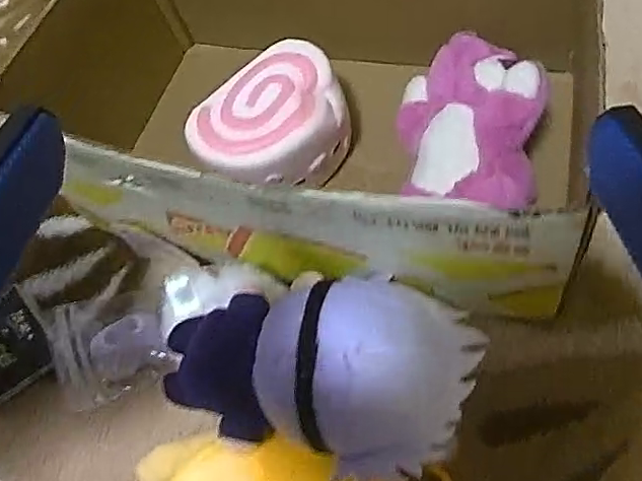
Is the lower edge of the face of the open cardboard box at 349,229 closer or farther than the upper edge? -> Farther.
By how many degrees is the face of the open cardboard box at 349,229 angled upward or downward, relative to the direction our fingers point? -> Down by 27°.
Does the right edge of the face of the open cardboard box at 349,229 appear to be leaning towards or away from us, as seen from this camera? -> Towards.
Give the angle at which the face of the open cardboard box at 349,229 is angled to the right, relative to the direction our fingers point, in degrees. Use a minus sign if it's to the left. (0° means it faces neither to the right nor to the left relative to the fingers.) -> -17
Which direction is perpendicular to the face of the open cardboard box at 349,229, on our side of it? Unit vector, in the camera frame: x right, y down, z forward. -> [-0.27, 0.91, -0.33]
